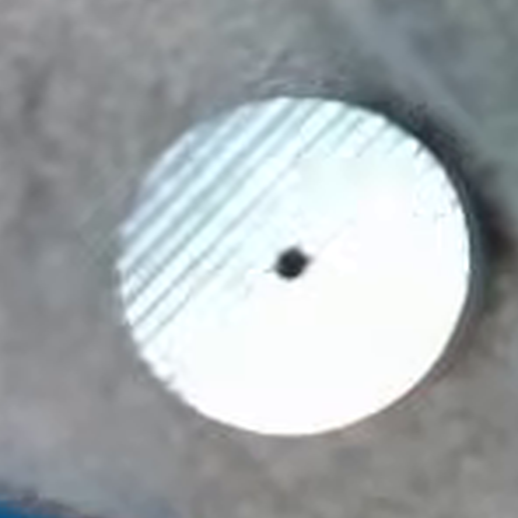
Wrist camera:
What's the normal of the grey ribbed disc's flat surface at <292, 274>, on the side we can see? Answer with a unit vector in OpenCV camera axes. (-0.21, -0.02, -0.98)
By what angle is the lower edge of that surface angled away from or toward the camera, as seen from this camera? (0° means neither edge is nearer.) Toward by 1 degree.
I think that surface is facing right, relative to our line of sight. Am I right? No.
